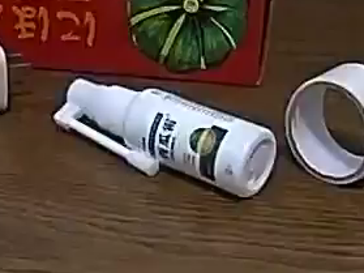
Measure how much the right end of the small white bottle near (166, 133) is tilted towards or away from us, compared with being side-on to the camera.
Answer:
towards by 36 degrees
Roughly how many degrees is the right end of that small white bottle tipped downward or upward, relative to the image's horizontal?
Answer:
down by 17 degrees
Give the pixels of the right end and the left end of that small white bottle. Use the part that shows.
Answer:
(273, 165) and (59, 100)
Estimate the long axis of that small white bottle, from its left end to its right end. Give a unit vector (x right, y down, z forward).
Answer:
x=0.79, y=0.24, z=-0.56
